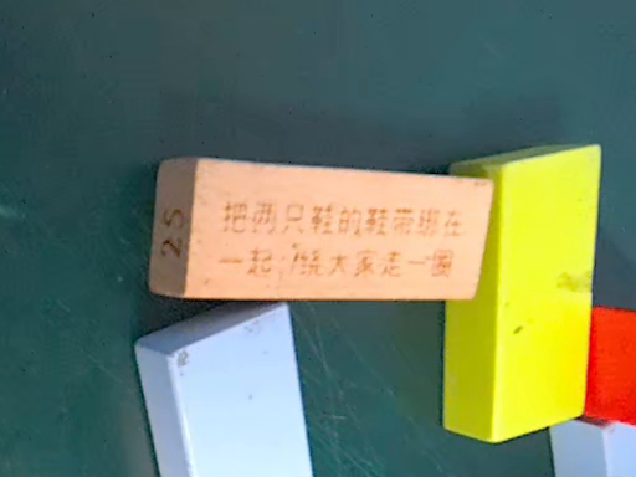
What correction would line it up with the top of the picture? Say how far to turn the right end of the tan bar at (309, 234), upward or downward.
Turn it upward by 1 degree.

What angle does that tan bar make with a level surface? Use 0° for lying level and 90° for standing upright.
0 degrees.

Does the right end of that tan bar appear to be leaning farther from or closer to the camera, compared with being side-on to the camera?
Farther from the camera.

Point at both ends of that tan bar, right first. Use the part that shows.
(489, 238) and (152, 231)

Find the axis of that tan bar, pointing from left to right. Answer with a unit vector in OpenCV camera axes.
[0.76, 0.03, 0.64]

